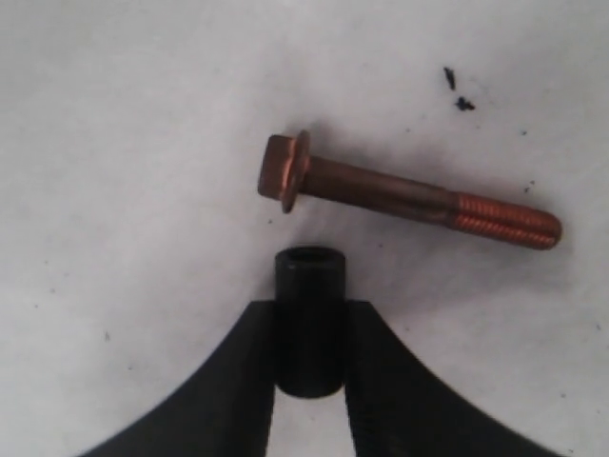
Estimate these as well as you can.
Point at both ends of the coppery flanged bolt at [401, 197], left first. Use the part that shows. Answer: [261, 163] and [561, 235]
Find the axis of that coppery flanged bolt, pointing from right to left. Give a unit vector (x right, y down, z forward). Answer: x=-0.97, y=-0.23, z=-0.10
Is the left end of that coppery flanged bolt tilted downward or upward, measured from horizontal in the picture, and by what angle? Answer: up by 14°
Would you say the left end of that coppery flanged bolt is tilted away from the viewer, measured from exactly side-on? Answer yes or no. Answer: no
